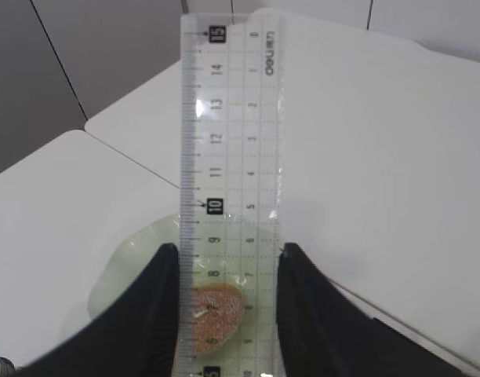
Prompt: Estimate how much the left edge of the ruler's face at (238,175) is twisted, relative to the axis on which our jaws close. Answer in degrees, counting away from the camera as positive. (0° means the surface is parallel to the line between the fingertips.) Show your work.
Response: Normal (right, down, forward): [0.09, 0.12, -0.99]
Line between the fingertips: [1.00, -0.01, 0.05]
Result: -2

